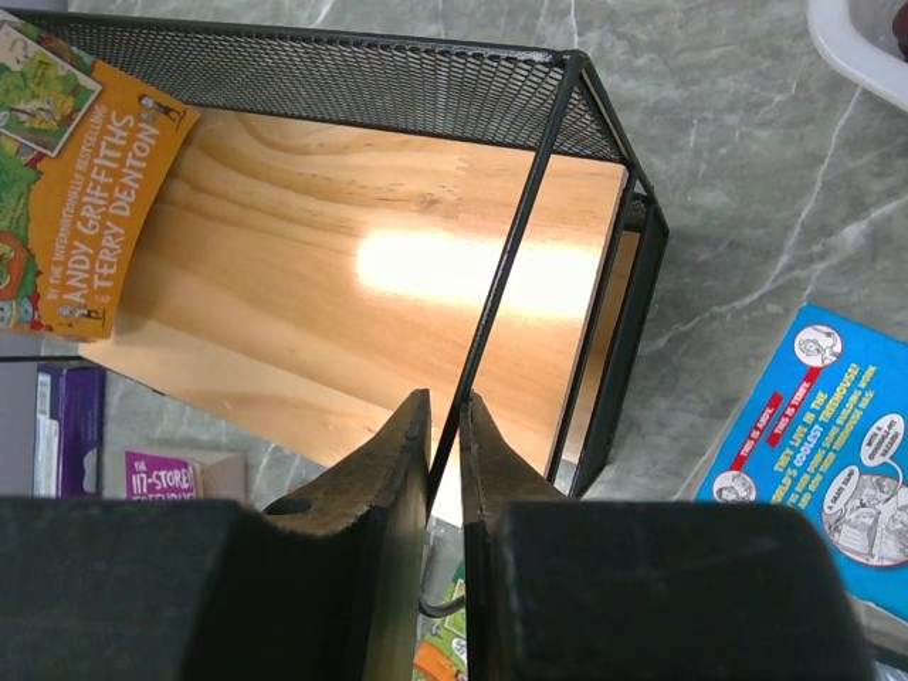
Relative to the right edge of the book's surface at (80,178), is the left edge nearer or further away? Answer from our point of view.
Nearer

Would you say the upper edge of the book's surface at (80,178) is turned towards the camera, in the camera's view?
Yes

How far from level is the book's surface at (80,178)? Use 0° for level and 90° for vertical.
75 deg

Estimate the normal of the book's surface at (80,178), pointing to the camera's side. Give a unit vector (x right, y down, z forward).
[0.68, 0.44, -0.59]

